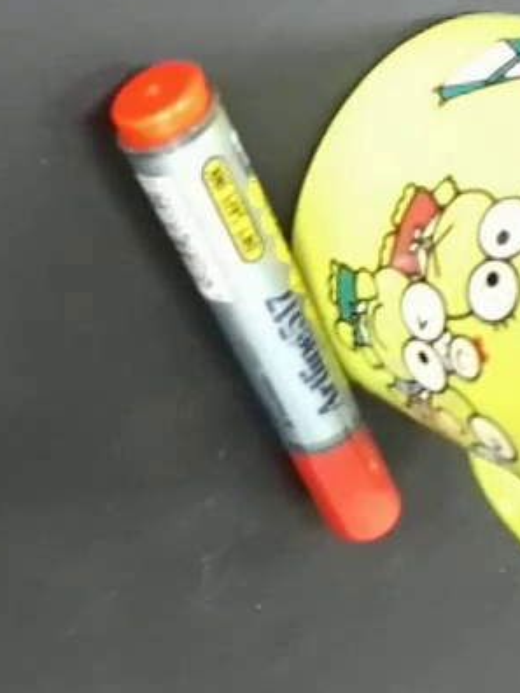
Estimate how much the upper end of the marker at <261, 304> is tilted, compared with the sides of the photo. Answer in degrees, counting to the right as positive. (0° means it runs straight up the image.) -26
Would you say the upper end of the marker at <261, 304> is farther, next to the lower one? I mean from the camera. No.
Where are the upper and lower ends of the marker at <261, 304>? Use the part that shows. <145, 70> and <377, 538>
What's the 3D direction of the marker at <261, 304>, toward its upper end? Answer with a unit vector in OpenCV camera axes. [-0.34, -0.67, -0.66]
